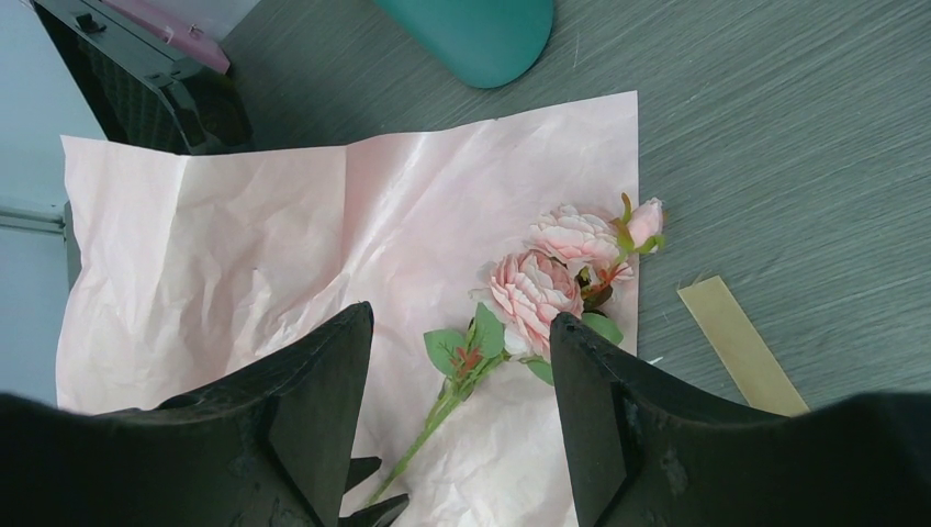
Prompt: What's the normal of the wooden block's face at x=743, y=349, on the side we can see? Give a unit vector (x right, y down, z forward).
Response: x=-0.51, y=-0.11, z=-0.85

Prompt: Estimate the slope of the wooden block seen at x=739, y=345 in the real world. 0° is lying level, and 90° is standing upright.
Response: 0°

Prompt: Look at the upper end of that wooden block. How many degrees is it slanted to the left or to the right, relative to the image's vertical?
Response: 32° left

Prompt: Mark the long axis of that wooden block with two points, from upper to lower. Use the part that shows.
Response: x=697, y=279 and x=786, y=420

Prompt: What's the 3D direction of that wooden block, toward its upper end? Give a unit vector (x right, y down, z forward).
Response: x=-0.39, y=-0.85, z=0.34

